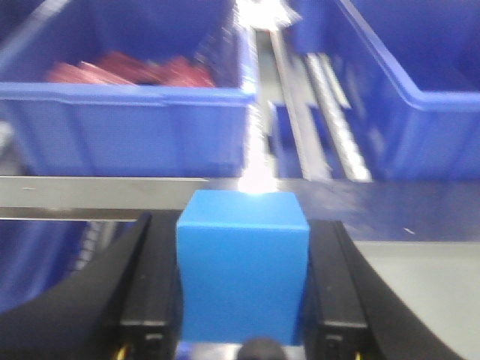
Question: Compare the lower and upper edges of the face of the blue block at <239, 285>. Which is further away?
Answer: Lower.

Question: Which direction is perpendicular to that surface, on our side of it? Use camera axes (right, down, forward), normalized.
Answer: x=-0.01, y=0.43, z=-0.90

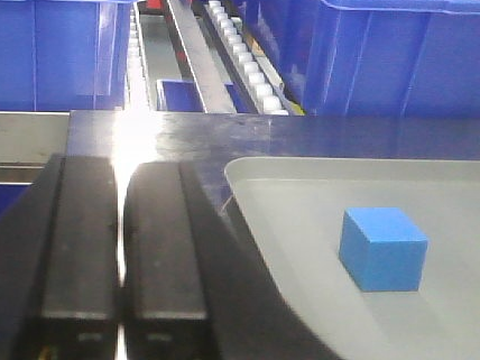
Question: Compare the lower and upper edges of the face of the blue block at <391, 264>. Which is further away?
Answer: Lower.

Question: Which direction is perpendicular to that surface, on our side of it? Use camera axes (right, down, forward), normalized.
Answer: x=0.24, y=0.47, z=-0.85

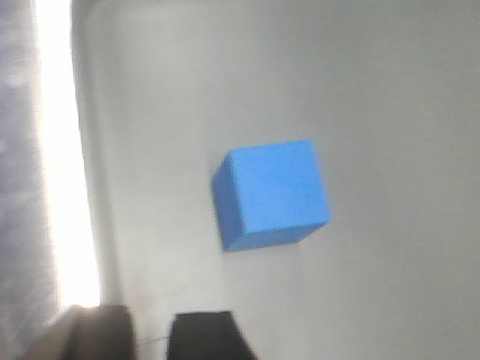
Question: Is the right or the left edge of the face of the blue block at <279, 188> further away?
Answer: Right.

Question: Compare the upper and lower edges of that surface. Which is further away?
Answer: Upper.

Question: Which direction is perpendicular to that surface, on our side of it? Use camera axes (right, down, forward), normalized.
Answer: x=0.21, y=-0.37, z=-0.91

